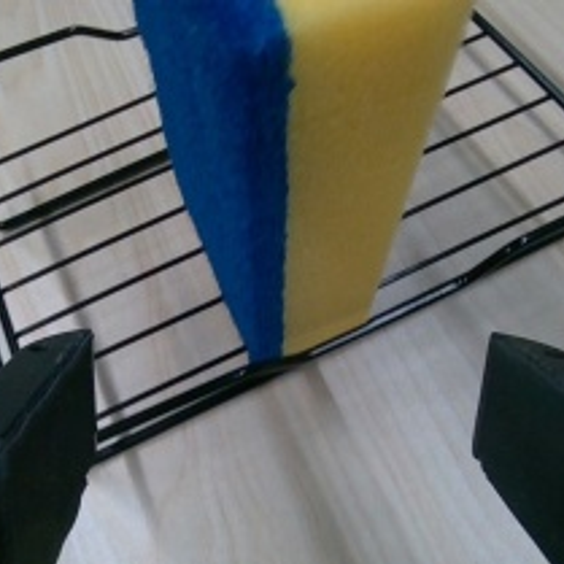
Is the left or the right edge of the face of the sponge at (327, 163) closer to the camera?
Left.
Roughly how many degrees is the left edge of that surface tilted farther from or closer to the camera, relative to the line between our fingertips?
20° closer.
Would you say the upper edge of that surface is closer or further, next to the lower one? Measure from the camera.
Closer.
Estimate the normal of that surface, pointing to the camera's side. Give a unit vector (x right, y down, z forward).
[0.38, 0.81, -0.45]
